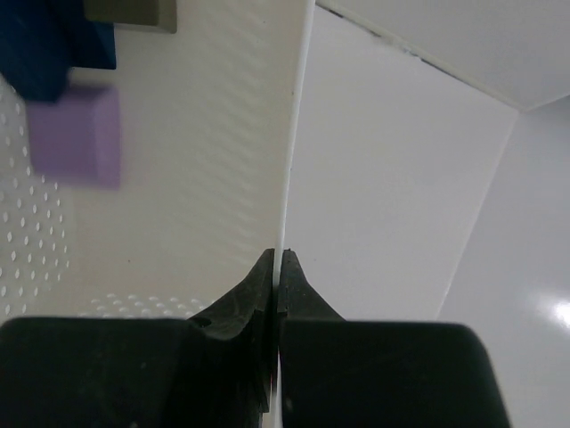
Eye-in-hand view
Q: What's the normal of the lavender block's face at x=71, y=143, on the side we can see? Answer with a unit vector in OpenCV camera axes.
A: [0.10, 0.33, -0.94]
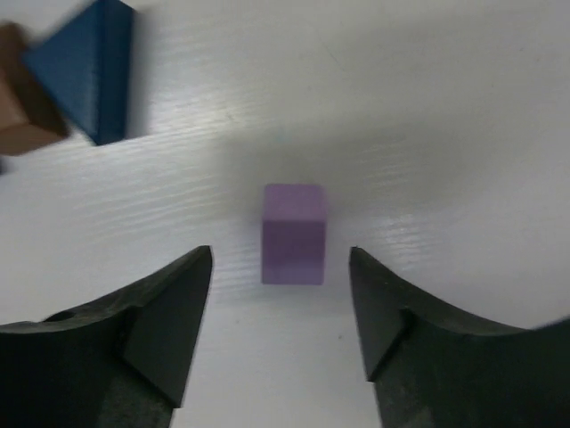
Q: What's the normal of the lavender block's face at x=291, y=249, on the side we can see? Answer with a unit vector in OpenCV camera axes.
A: [-0.01, 0.32, -0.95]
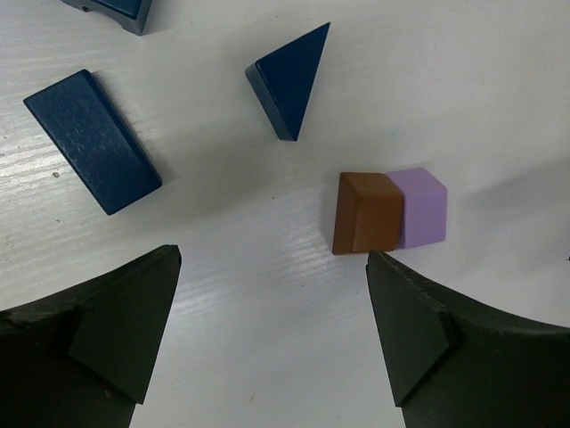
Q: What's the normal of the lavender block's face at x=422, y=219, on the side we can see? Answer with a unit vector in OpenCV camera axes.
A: [0.28, 0.25, -0.93]
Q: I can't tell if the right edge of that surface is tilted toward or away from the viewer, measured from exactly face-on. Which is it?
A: away
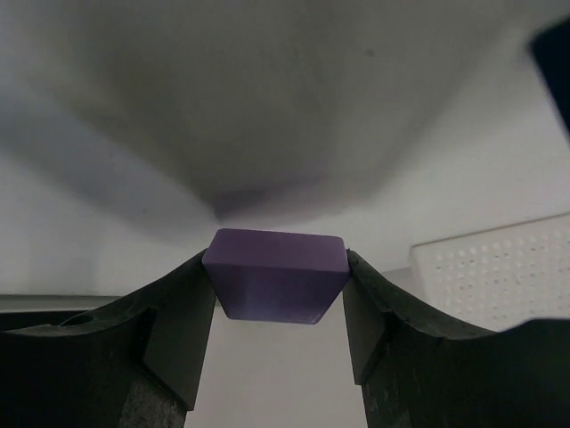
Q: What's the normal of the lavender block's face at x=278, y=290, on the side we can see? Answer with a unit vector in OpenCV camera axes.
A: [-0.04, 0.84, -0.55]
